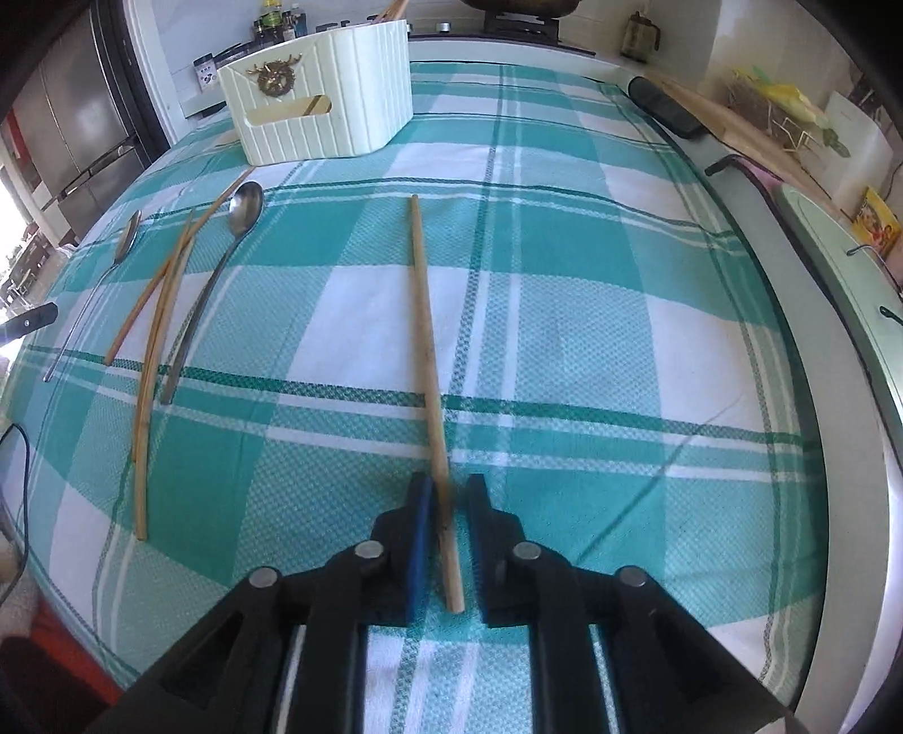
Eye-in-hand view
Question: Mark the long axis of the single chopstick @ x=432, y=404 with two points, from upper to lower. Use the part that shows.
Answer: x=413, y=194 and x=455, y=613

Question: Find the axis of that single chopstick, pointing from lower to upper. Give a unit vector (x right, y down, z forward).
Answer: x=-0.11, y=-0.85, z=0.51

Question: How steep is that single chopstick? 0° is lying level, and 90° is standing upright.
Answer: 1 degree

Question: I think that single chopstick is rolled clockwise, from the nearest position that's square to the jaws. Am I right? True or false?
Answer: False

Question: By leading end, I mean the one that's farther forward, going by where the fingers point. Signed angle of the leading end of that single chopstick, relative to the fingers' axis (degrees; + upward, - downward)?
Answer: 48

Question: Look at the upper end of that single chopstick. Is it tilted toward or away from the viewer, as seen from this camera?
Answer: Away from the viewer

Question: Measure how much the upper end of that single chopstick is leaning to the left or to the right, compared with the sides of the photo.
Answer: 6 degrees to the left

